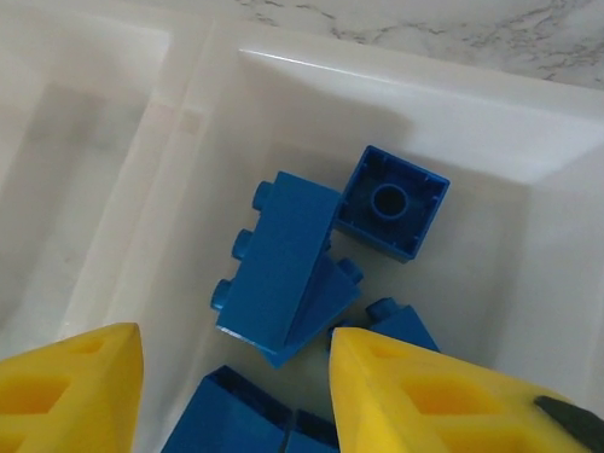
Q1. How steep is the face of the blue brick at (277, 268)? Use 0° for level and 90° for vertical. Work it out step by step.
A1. Normal (right, down, forward): (-0.06, -0.16, -0.99)
Up: (-0.06, -0.16, -0.98)
Result: 0 degrees

